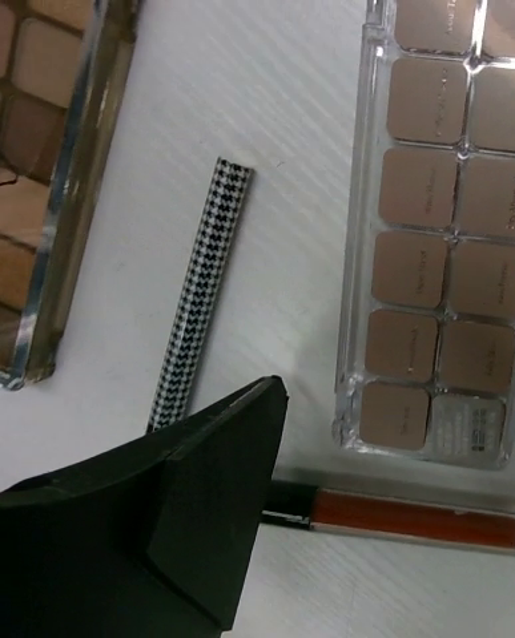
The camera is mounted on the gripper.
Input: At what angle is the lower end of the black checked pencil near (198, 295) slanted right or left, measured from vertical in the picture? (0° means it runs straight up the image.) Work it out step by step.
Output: Ends: lower (161, 433); upper (235, 162)
Result: Left by 15°.
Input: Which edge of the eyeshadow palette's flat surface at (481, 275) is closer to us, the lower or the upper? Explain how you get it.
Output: Normal (right, down, forward): [-0.39, 0.23, -0.89]
Result: Upper.
